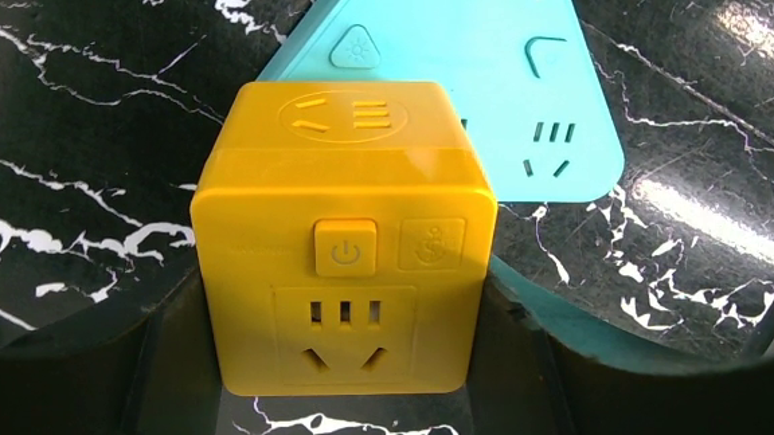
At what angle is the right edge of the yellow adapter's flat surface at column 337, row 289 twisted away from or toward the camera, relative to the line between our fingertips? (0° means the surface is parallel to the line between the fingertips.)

2° away

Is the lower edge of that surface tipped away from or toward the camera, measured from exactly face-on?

away

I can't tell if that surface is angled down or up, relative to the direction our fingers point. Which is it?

up

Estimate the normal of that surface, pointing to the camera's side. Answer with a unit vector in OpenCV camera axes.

x=0.08, y=0.54, z=-0.84

